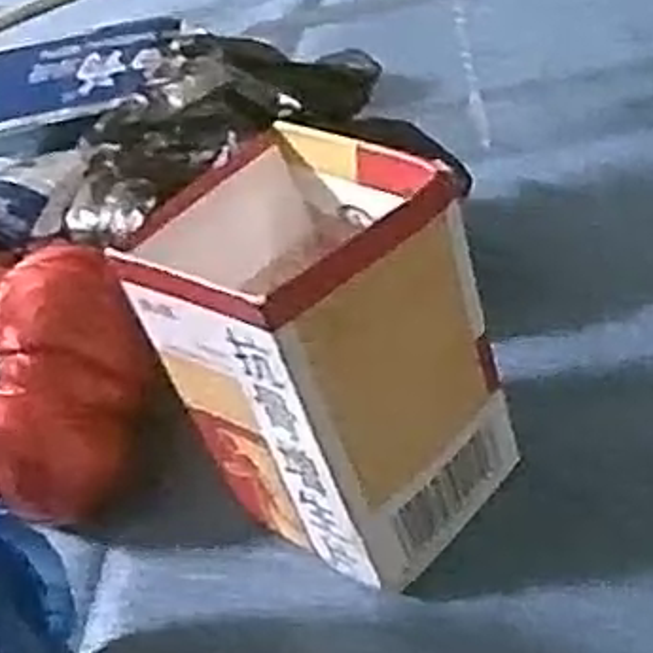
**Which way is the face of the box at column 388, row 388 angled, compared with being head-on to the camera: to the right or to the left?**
right

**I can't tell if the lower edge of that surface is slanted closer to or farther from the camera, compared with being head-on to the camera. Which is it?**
farther

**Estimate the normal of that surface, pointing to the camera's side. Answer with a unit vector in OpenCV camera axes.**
(0.56, 0.40, -0.72)

